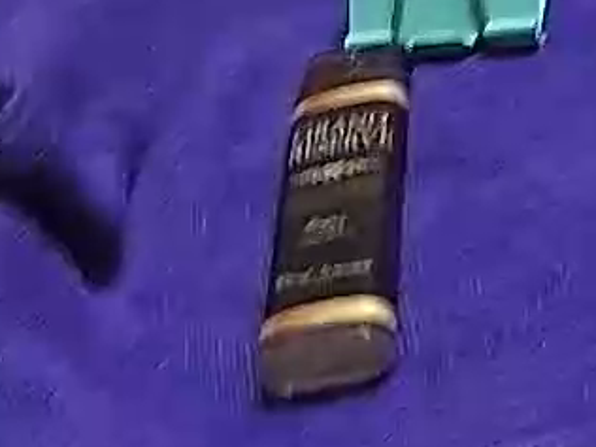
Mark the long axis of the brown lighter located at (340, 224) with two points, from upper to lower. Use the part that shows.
(366, 46) and (324, 404)
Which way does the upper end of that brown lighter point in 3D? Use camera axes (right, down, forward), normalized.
x=0.10, y=-0.70, z=0.70
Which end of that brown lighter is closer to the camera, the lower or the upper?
lower
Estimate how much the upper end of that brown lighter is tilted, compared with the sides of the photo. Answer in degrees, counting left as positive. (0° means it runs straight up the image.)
-7
